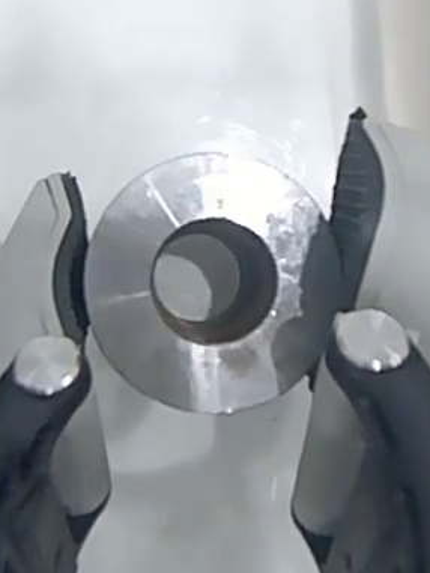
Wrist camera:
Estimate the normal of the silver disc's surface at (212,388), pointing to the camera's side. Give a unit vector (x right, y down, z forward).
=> (0.00, -0.09, -1.00)
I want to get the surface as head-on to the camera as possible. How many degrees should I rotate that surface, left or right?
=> 0°
